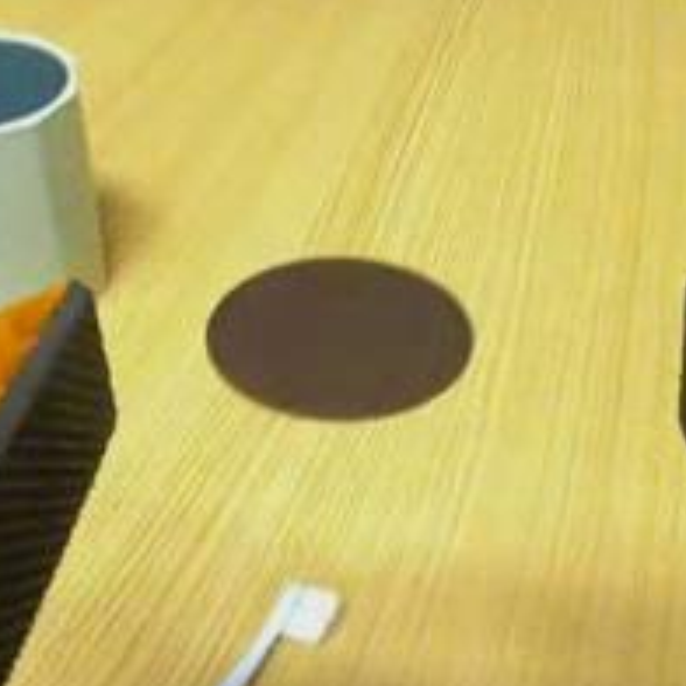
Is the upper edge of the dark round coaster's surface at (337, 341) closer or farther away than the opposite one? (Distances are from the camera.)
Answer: farther away
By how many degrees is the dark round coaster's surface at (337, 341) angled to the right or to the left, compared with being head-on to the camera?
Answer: 0 degrees
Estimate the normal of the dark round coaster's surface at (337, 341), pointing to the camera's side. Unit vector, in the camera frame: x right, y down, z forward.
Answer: [0.01, -0.68, -0.73]
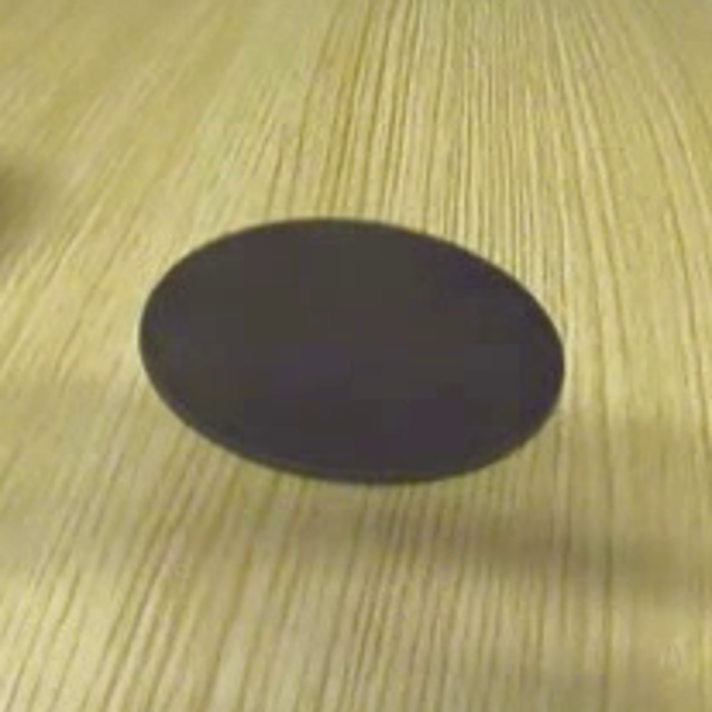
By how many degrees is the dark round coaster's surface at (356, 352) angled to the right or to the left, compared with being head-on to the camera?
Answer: 8 degrees to the right
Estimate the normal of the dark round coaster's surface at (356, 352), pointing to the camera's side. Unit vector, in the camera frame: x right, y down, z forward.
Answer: [0.09, -0.75, -0.66]
